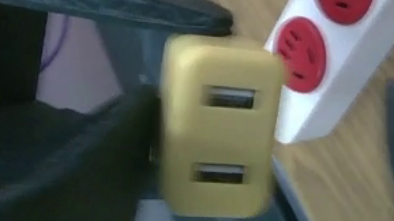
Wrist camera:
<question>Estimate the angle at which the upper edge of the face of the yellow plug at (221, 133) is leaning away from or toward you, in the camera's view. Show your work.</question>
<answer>Normal (right, down, forward): [0.06, 0.25, -0.97]
Result: Toward me by 17°</answer>
